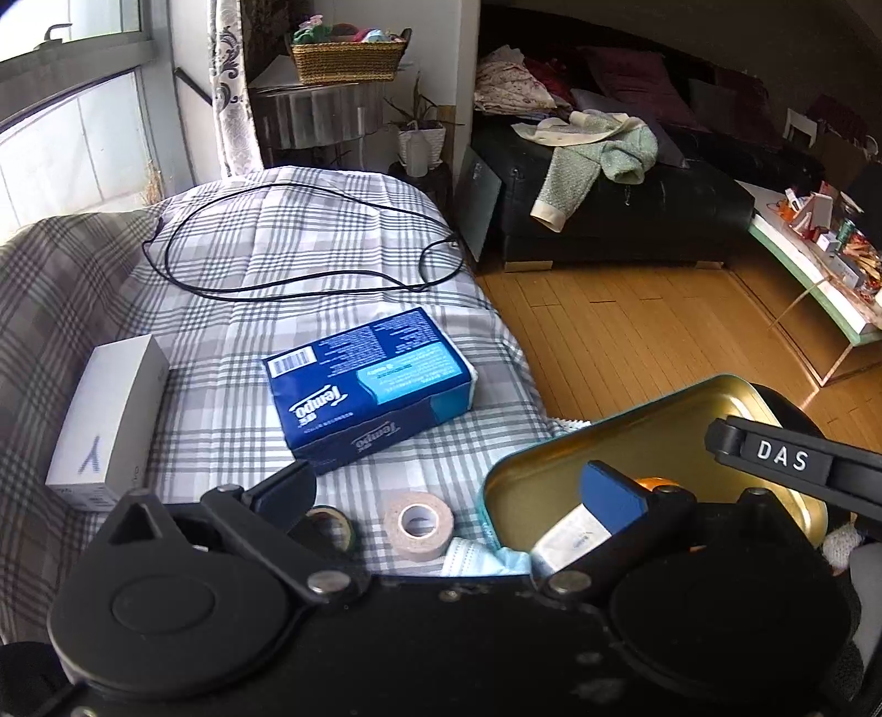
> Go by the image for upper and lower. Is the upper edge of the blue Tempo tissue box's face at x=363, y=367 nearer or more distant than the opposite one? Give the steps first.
Normal (right, down, forward): x=0.04, y=-0.67, z=-0.74
Result: More distant
